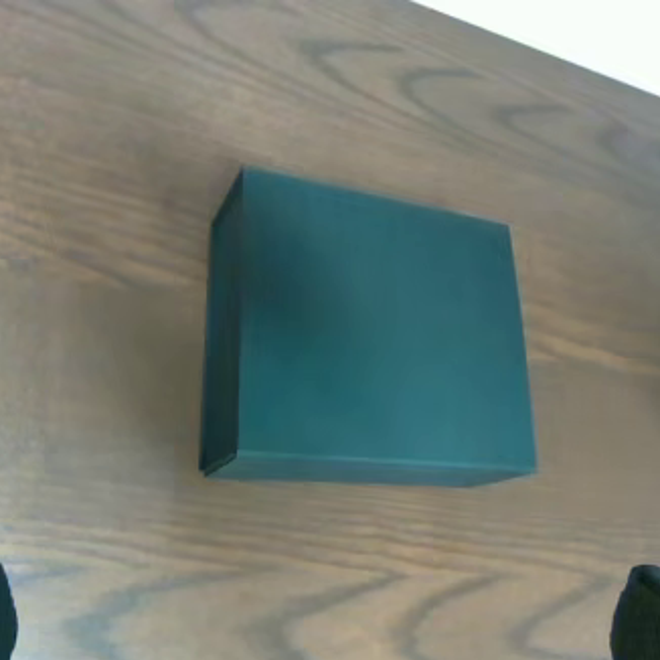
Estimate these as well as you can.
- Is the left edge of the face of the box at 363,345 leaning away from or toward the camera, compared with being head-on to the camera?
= Toward.
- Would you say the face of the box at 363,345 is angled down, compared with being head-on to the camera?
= No.
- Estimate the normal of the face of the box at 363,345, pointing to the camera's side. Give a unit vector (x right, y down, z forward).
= [0.40, -0.32, -0.86]
